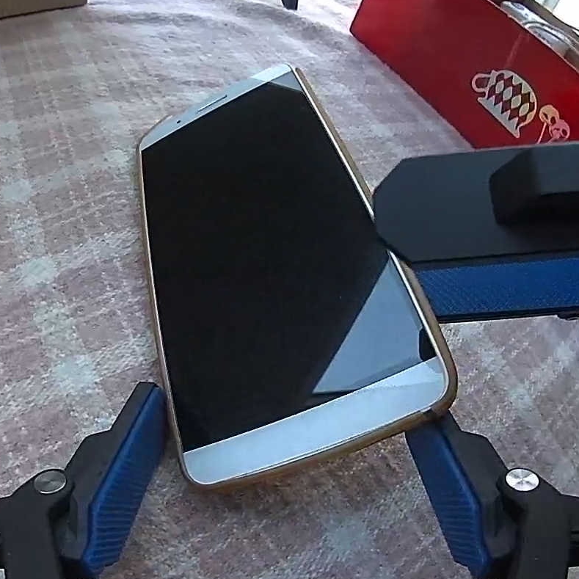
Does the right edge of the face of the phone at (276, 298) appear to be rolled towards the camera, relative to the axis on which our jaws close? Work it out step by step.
Normal (right, down, forward): [-0.39, -0.37, -0.84]
Line between the fingertips: [1.00, 0.01, 0.02]
Result: Yes.
